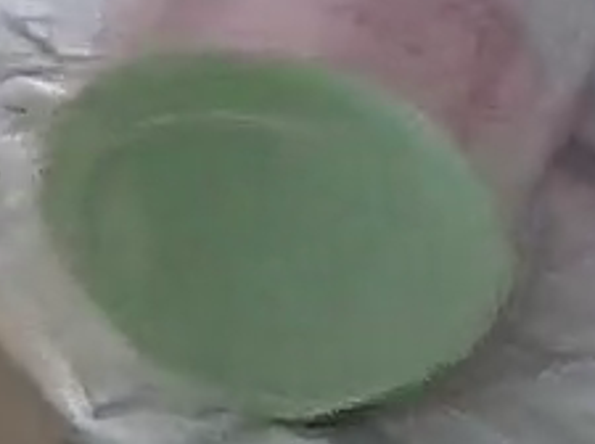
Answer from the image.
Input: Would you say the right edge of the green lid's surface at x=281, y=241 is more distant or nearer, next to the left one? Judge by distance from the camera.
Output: Nearer
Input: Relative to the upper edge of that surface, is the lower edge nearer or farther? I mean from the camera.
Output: Farther
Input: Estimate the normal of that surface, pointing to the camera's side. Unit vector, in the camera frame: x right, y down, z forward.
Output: [-0.25, 0.60, -0.76]
